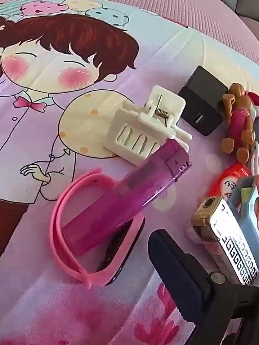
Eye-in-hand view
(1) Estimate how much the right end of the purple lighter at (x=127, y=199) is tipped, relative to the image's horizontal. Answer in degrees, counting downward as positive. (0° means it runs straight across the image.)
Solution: -39
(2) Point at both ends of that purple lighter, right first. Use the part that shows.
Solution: (x=183, y=149) and (x=66, y=244)
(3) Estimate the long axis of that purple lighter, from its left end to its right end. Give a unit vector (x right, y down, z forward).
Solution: [0.77, -0.62, 0.15]
